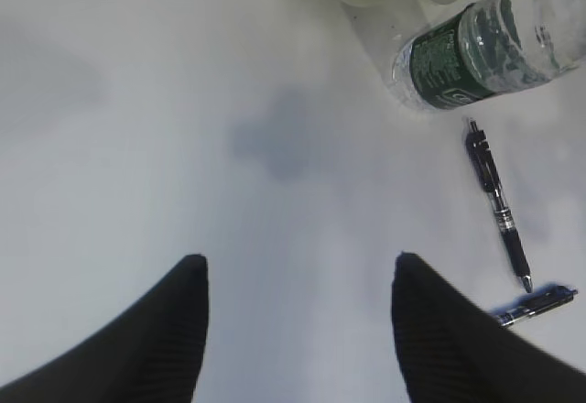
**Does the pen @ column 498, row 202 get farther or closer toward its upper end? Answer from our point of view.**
closer

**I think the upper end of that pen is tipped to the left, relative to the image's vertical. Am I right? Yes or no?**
yes

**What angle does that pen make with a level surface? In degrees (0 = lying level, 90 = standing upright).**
0°

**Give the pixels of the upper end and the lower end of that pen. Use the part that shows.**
column 468, row 120 and column 530, row 292

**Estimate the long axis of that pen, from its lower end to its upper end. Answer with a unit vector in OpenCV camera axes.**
[-0.36, -0.92, -0.14]

